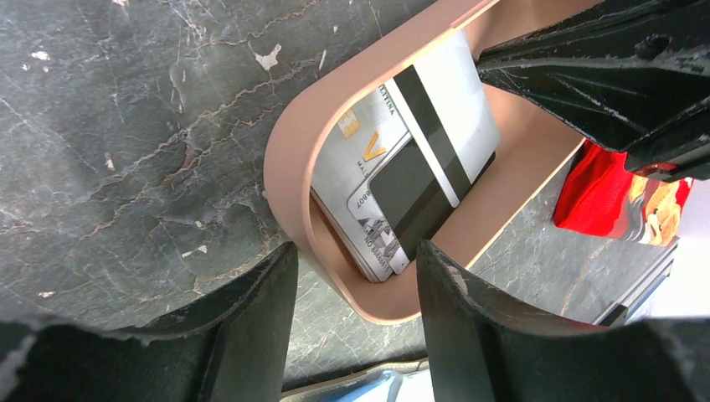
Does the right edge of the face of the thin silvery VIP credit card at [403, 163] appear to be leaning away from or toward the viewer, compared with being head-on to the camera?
Away.

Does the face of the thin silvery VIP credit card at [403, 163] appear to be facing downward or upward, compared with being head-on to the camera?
Down.

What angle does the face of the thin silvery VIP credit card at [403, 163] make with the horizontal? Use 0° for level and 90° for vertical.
4°.

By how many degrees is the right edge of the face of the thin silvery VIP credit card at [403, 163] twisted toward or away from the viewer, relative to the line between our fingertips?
38° away.

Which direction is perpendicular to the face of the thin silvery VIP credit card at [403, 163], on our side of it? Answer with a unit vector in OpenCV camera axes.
[0.61, 0.22, -0.76]

